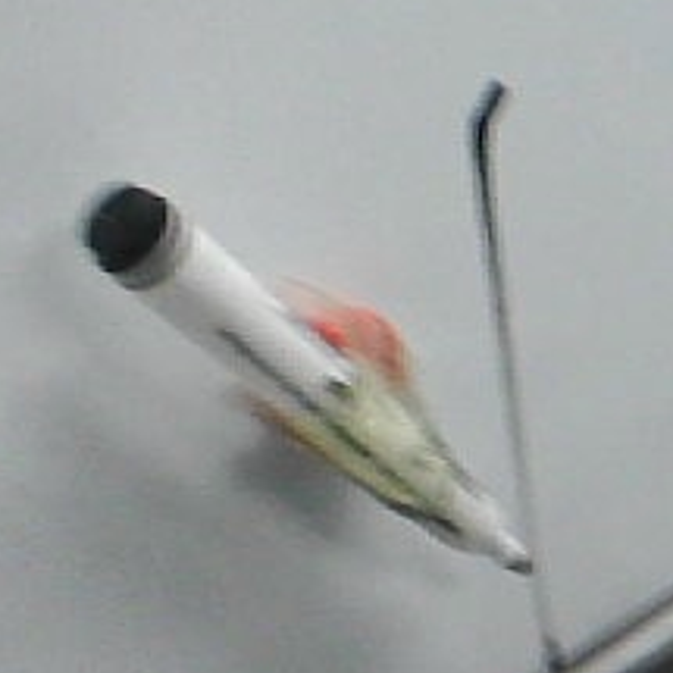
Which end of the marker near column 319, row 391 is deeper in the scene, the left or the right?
right
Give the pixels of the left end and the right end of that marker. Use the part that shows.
column 97, row 200 and column 529, row 572
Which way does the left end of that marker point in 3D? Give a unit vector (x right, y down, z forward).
x=-0.54, y=-0.51, z=-0.67
